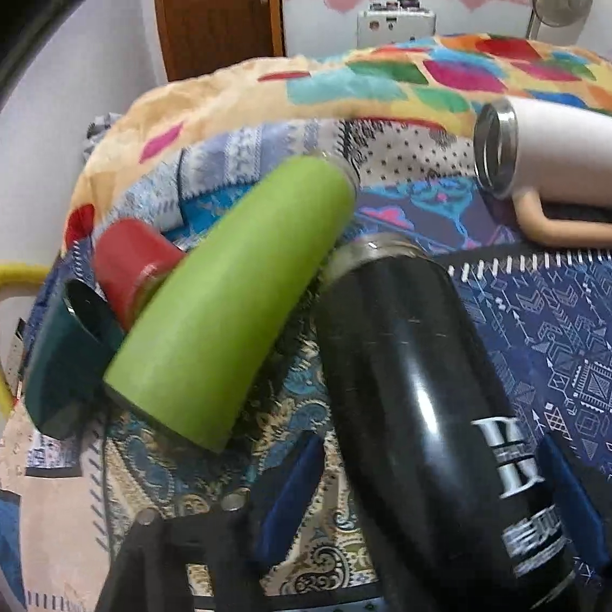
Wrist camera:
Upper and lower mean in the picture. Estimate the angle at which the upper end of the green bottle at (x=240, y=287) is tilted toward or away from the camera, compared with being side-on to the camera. Away from the camera by 33°
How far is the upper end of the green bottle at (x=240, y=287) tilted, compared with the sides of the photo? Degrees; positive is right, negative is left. 33
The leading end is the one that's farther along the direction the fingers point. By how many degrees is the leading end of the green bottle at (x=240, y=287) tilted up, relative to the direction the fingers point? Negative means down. 43
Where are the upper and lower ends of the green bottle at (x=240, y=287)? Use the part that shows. (x=342, y=160) and (x=164, y=430)
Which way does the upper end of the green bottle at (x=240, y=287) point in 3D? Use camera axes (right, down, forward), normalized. [0.42, -0.77, 0.49]
